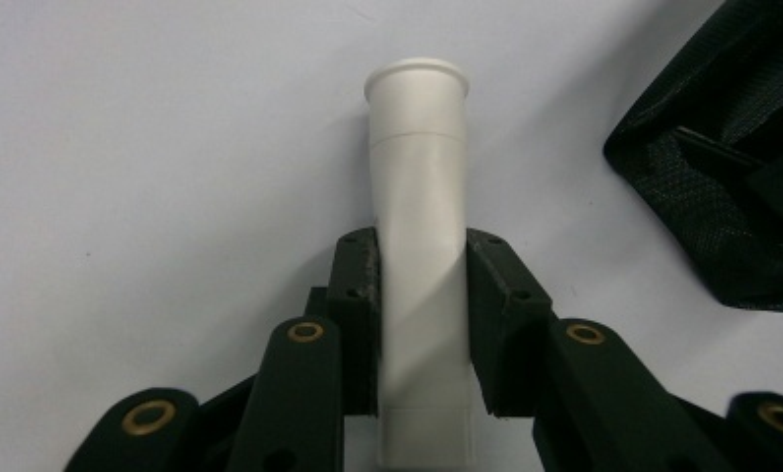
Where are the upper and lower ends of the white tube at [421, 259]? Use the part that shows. [417, 58] and [425, 470]
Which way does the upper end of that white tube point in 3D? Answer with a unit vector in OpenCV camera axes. (-0.01, -1.00, 0.09)
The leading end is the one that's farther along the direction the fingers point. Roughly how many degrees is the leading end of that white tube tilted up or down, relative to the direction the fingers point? 66 deg up
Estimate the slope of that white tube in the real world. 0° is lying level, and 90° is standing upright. 8 deg
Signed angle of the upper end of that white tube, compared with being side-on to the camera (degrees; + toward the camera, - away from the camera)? -2
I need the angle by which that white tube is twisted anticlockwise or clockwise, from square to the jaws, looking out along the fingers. 1 deg anticlockwise
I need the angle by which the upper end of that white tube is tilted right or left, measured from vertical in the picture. 1 deg left
